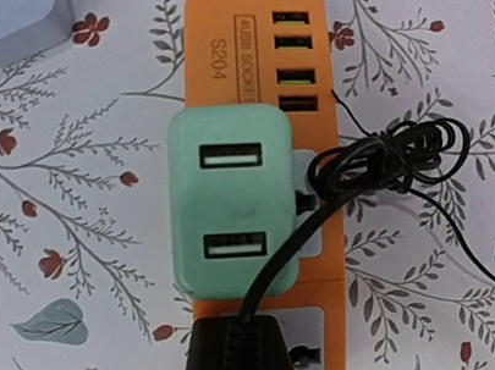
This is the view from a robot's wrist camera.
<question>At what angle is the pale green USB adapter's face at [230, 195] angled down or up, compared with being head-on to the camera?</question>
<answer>up by 2°</answer>
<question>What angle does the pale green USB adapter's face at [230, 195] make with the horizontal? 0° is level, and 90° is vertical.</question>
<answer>3°</answer>
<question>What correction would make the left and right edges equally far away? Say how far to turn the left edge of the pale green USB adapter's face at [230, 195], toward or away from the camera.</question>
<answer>turn it away from the camera by 3°</answer>
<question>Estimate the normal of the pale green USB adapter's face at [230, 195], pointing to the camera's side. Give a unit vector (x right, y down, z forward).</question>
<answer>x=0.10, y=-0.06, z=-0.99</answer>
